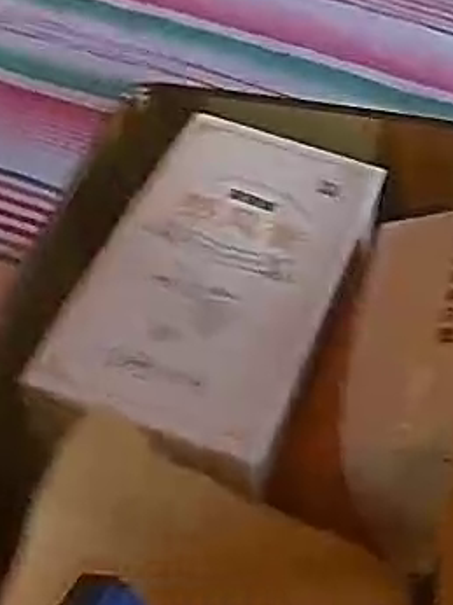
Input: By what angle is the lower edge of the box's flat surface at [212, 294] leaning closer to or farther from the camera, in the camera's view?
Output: 43 degrees closer
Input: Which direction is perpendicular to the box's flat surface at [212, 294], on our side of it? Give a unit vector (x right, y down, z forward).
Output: [0.07, -0.67, -0.74]
